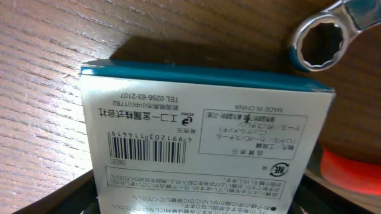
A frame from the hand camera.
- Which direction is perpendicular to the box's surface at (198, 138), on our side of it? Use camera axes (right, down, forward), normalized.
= [-0.03, 0.38, -0.92]
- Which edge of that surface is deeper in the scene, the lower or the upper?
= lower
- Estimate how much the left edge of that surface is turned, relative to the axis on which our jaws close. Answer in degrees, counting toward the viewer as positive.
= -1
